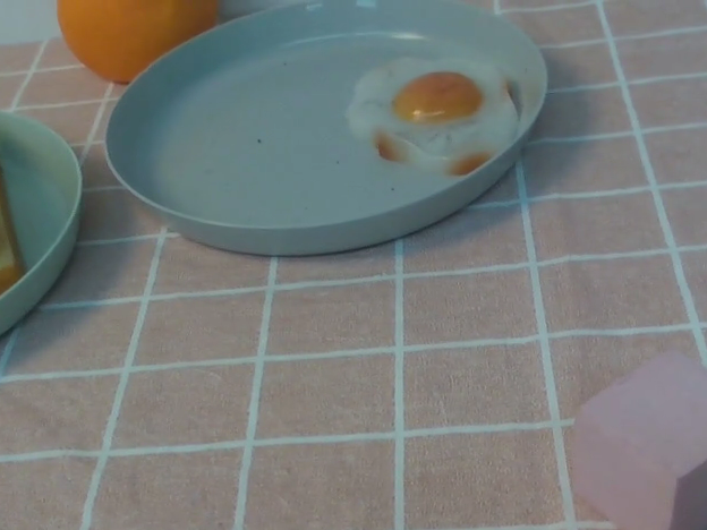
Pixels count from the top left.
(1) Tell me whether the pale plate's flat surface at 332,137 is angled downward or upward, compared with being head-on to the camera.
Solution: Up.
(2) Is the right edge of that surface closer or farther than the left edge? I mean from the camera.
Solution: Closer.
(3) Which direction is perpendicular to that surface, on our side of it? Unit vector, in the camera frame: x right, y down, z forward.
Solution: (-0.15, -0.76, -0.63)
